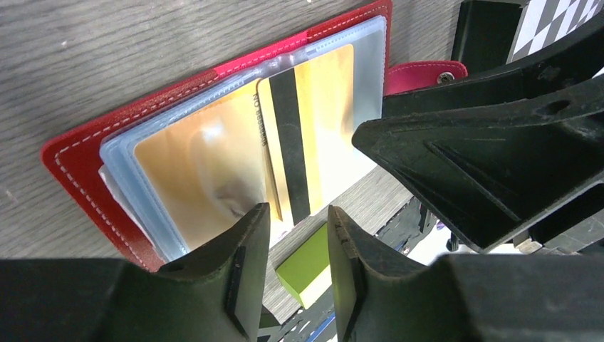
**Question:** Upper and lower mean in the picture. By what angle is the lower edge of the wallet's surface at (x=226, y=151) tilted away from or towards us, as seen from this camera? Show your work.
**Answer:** Normal (right, down, forward): (0.68, 0.39, -0.62)
Result: 24 deg away

